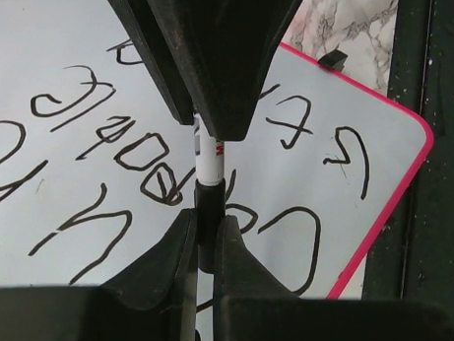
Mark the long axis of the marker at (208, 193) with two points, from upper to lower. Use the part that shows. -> (209, 113) and (208, 273)
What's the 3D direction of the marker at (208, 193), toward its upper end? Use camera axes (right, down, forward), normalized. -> x=0.02, y=-0.89, z=-0.46
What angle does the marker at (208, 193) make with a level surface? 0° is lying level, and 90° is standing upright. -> 38 deg
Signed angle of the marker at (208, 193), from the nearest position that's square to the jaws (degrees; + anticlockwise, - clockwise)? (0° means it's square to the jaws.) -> -1
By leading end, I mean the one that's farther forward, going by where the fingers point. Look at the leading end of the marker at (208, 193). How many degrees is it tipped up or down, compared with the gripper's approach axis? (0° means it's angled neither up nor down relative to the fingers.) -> 69 deg up
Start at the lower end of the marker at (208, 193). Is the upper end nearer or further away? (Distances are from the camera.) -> nearer
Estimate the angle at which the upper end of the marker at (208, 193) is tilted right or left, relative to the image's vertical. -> 0 deg
